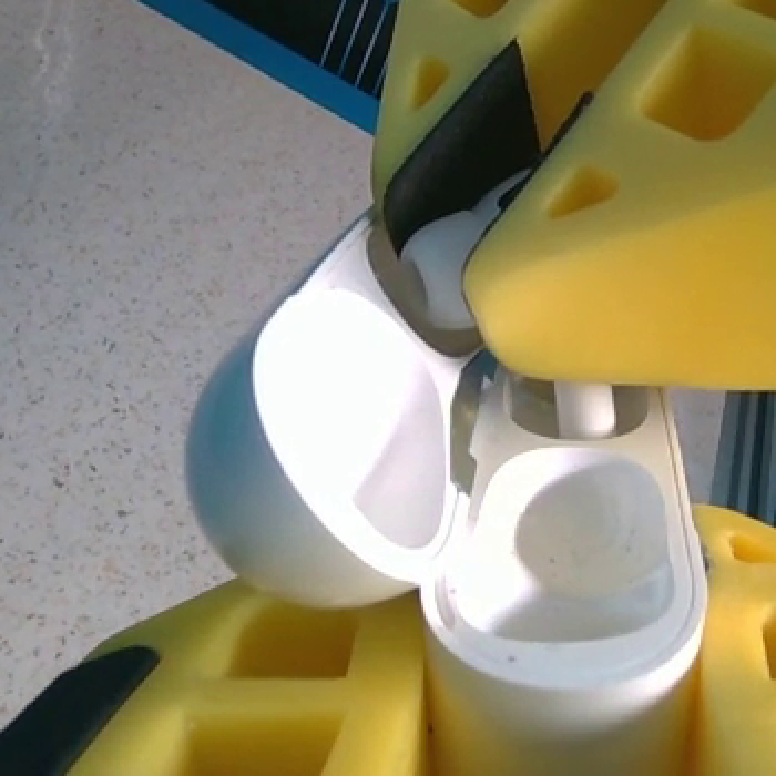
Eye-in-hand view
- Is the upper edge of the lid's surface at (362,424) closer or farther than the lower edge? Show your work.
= Normal (right, down, forward): [0.77, -0.44, -0.47]
Result: farther
